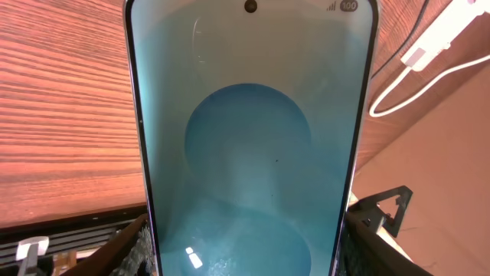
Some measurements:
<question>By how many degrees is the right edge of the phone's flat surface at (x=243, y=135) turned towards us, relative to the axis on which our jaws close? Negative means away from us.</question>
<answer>-2</answer>
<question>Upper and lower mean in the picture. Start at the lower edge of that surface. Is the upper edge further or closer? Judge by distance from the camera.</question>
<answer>Closer</answer>
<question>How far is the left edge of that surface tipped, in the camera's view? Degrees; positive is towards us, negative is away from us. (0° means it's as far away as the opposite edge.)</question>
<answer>1</answer>
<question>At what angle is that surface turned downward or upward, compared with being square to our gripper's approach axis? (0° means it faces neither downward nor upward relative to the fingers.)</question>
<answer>Up by 6°</answer>
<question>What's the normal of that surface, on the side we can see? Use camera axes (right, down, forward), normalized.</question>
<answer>(0.03, 0.34, -0.94)</answer>
